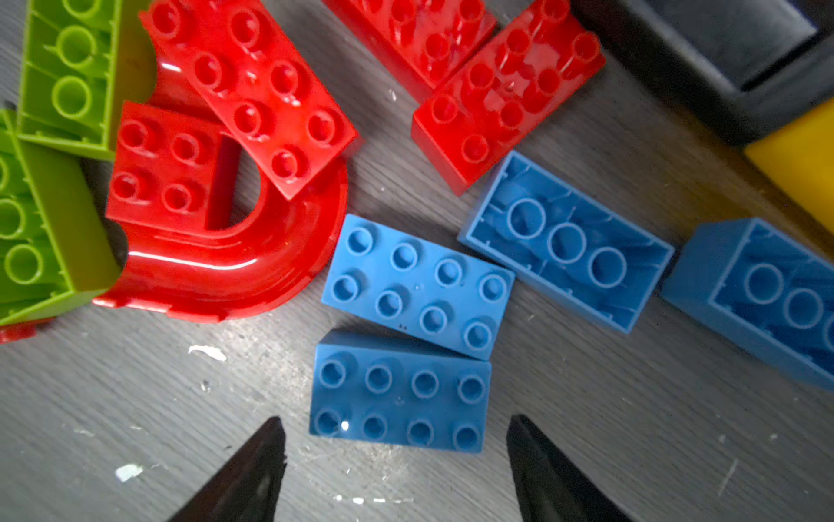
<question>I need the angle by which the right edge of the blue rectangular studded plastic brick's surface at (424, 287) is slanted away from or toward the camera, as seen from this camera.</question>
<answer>4 degrees away</answer>
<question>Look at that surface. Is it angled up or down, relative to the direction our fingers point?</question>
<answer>Up</answer>
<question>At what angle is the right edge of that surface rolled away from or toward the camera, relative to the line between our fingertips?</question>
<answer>1 degree toward</answer>
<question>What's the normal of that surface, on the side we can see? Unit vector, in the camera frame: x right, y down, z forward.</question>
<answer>[0.04, 0.03, -1.00]</answer>
